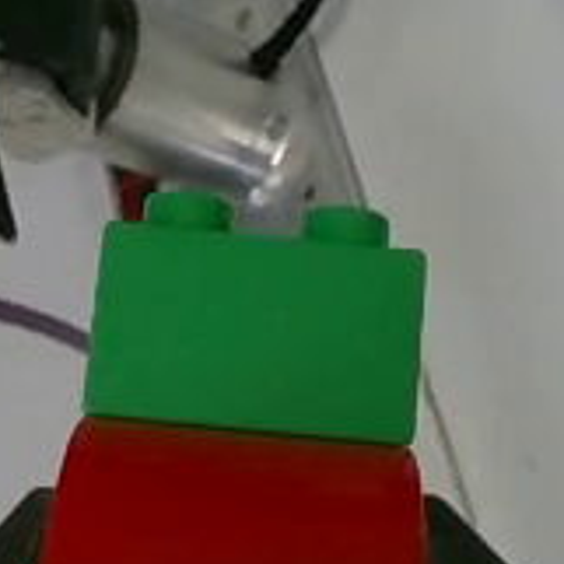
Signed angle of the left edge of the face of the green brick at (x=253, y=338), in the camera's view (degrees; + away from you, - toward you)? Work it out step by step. Normal (right, down, forward): (0.03, -0.19, -0.98)
Result: -1
